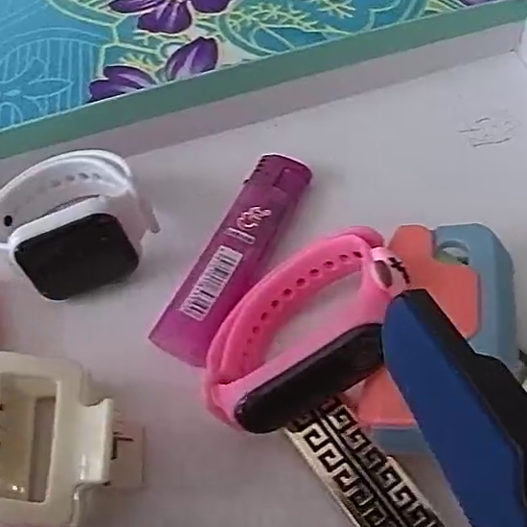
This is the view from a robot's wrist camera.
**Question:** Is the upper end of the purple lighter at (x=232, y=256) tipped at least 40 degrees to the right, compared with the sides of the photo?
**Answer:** No.

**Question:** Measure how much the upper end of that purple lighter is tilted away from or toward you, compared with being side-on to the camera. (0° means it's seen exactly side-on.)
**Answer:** Away from me by 23 degrees.

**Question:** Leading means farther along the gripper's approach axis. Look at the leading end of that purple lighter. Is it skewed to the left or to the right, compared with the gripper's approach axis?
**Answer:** To the right.

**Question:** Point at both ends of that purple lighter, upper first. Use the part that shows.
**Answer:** (x=292, y=157) and (x=170, y=353)

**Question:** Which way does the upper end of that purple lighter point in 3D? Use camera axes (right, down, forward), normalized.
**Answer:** x=0.46, y=-0.80, z=0.39

